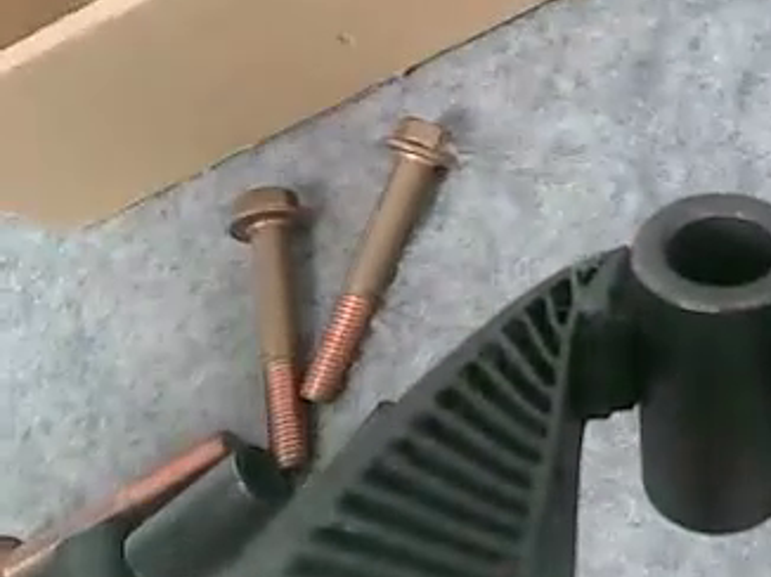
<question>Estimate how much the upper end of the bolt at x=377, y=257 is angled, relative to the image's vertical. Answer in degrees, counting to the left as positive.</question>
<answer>-24</answer>
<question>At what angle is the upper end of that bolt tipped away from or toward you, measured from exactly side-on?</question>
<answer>0°.</answer>
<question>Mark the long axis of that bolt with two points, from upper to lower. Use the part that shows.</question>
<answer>x=436, y=123 and x=314, y=402</answer>
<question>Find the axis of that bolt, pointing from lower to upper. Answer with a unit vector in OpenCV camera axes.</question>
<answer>(0.36, -0.93, -0.02)</answer>
